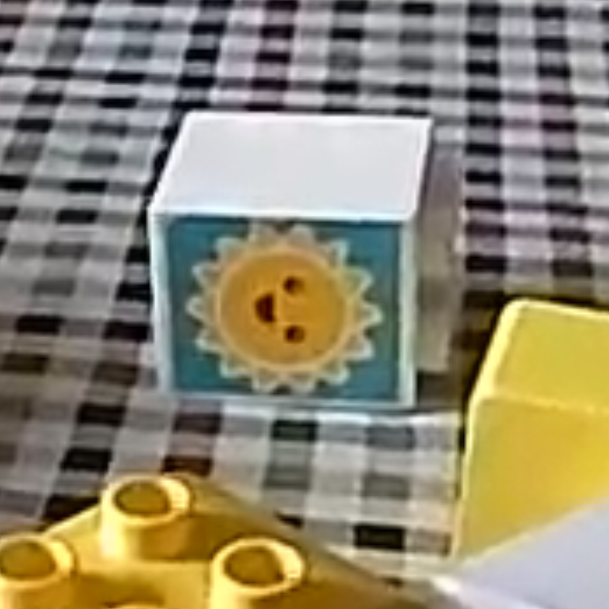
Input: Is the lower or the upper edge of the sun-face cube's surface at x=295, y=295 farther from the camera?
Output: The lower edge.
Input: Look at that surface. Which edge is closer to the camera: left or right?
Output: The right edge.
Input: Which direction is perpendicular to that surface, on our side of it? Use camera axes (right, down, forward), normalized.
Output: [-0.15, 0.46, -0.88]
